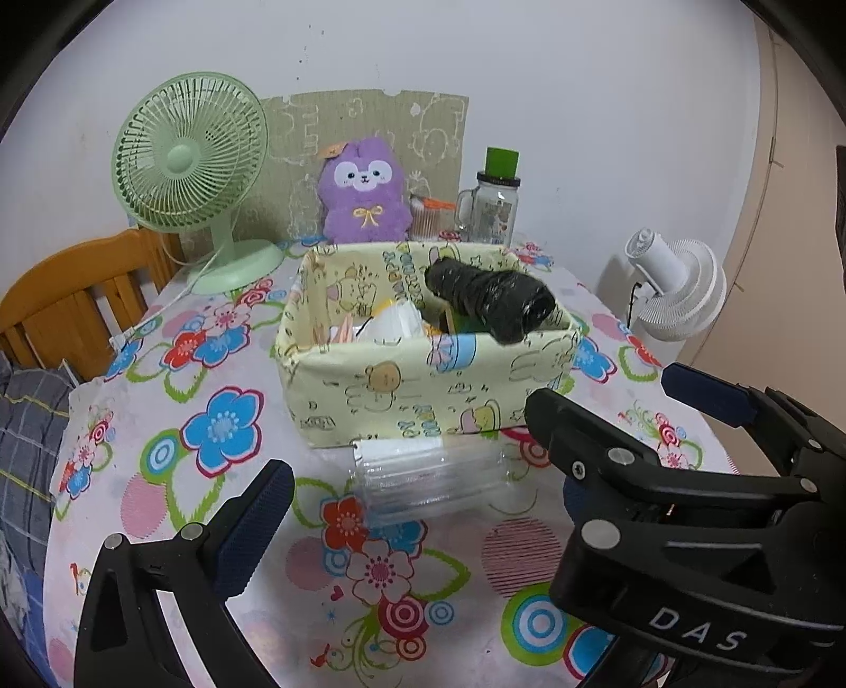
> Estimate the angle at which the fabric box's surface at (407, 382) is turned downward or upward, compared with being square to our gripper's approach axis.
30° down
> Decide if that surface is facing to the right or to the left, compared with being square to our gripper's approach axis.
Right
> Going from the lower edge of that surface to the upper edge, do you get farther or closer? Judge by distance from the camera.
Closer
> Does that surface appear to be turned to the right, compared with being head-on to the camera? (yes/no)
Yes
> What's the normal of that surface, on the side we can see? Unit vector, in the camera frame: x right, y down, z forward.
[0.19, 0.65, -0.74]
